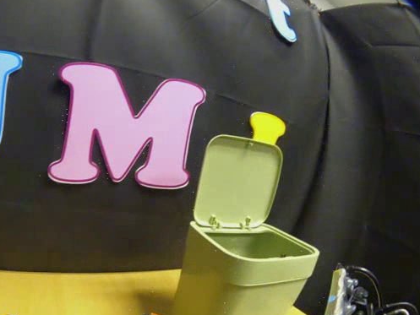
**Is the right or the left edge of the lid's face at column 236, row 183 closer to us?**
Left.

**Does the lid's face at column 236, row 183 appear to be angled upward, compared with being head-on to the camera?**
No.

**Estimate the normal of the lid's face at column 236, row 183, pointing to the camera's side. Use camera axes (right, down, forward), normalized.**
x=0.49, y=0.07, z=-0.87

